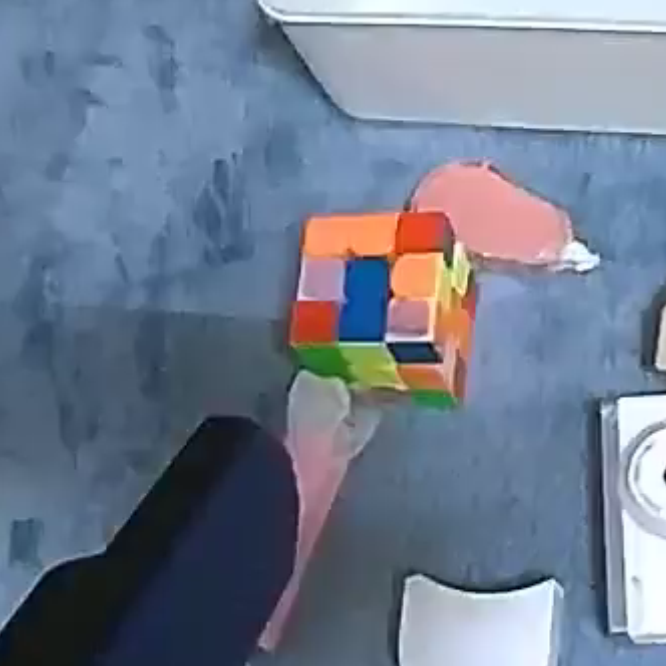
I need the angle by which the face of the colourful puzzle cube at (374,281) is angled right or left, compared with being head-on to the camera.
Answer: 18° left.
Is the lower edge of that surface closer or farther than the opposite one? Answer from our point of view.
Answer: Closer.
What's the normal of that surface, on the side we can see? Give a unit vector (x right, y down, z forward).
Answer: x=-0.30, y=-0.44, z=-0.84
